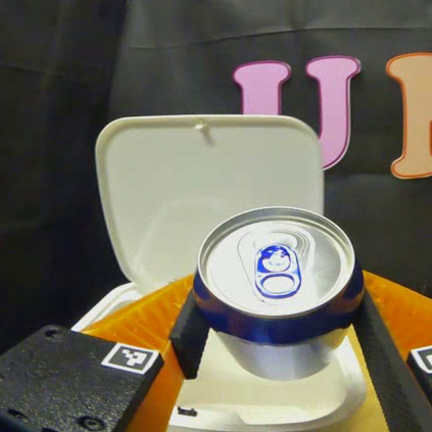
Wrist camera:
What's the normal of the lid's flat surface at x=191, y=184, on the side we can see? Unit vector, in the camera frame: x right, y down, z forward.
[-0.19, 0.42, -0.89]
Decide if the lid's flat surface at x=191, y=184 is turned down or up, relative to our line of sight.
Down
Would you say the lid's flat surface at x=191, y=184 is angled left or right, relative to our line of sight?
Left
